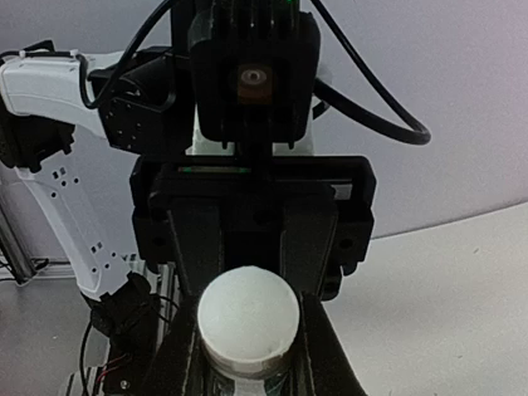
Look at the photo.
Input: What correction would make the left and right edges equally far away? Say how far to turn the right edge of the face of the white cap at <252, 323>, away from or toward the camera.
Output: Turn it 1 degree away from the camera.
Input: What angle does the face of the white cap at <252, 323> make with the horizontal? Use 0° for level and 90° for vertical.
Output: 30 degrees.
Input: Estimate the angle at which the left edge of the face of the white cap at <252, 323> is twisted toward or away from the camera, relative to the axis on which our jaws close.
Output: 1 degree away.
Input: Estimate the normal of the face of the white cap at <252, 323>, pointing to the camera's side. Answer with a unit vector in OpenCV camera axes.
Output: x=0.01, y=-0.41, z=-0.91
